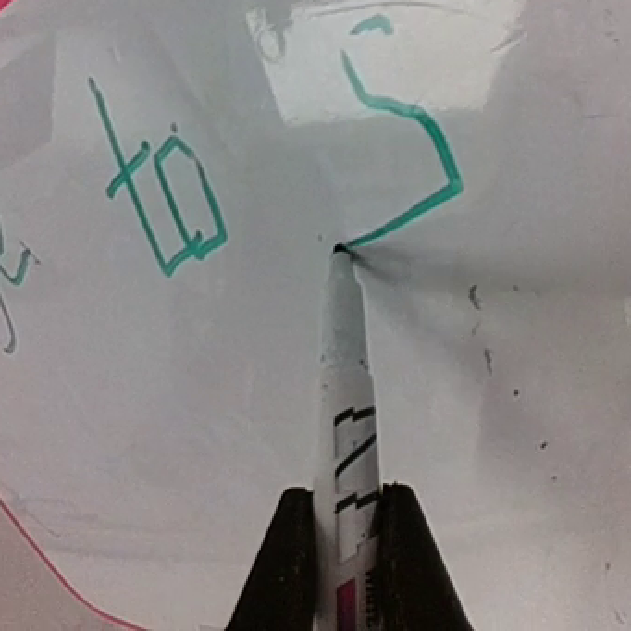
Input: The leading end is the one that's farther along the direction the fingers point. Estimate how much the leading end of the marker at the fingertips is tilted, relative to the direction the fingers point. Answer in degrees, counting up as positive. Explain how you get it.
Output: Ends: upper <344, 245>; lower <350, 630>
Axis, lower to upper (right, down, forward): x=0.03, y=-0.66, z=0.75
Fingers: x=0.04, y=-0.61, z=0.79
Result: 3
